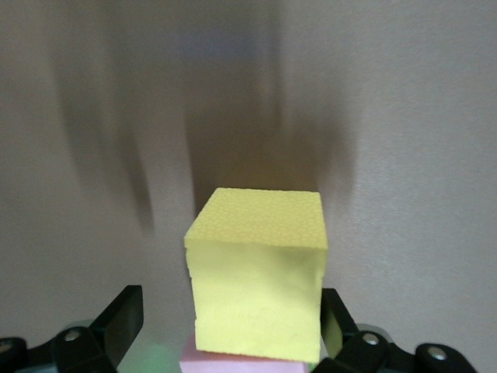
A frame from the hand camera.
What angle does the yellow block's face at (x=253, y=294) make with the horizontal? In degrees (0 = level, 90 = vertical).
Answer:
3 deg
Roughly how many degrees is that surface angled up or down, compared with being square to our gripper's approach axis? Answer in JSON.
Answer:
{"direction": "down", "degrees": 16}
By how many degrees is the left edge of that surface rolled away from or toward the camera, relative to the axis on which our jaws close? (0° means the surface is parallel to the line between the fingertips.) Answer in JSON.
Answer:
{"direction": "away", "degrees": 8}
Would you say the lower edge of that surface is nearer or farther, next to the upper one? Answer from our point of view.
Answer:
Farther
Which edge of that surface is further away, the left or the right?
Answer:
Left
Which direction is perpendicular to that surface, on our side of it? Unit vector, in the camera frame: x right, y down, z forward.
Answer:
[-0.14, 0.35, -0.93]
